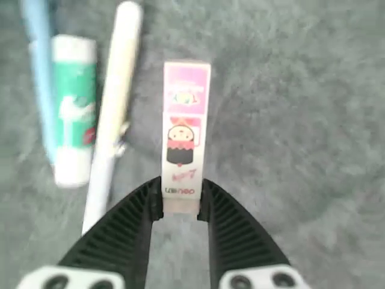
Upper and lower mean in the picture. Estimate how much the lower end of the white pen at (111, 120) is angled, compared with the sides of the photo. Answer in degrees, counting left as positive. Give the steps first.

Ends: lower (91, 235); upper (132, 1)
Result: 10

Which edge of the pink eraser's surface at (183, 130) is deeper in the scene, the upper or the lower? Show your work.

Normal (right, down, forward): x=-0.03, y=0.30, z=-0.95
Result: lower

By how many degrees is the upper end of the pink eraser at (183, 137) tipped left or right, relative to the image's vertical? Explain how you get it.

Ends: upper (186, 61); lower (179, 213)
Result: 3° right

